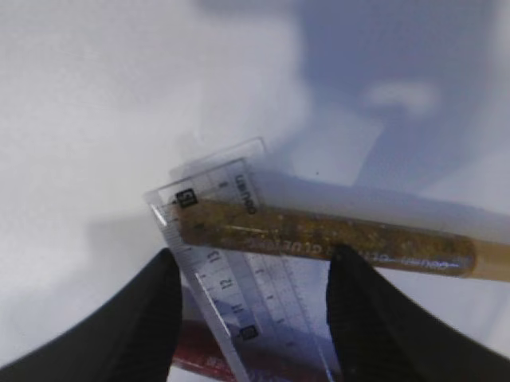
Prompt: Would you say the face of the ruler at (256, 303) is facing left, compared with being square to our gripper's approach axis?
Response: no

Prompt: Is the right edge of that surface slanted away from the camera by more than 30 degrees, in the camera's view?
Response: no

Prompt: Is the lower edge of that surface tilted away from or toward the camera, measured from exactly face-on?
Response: away from the camera

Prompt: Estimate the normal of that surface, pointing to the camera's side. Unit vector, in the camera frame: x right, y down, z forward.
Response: (0.31, 0.24, -0.92)

